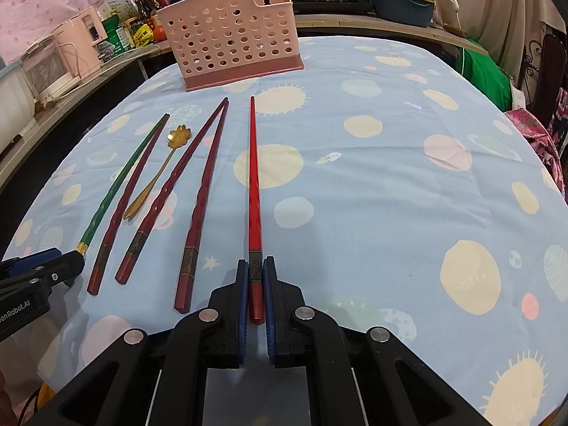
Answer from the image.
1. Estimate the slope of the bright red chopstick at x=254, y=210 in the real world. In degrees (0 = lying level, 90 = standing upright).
2 degrees
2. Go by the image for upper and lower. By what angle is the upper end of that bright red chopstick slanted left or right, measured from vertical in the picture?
1 degree left
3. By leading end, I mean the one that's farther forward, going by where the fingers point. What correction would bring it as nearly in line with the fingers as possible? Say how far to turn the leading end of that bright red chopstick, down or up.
Turn it 33 degrees down
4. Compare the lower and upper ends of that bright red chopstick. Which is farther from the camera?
Upper
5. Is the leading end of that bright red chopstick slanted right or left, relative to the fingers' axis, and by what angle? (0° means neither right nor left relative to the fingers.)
2 degrees left
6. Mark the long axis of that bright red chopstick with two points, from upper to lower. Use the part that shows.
x=252, y=96 and x=257, y=324
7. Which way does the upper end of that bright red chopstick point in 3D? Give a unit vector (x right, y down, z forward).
x=-0.10, y=-0.75, z=0.65
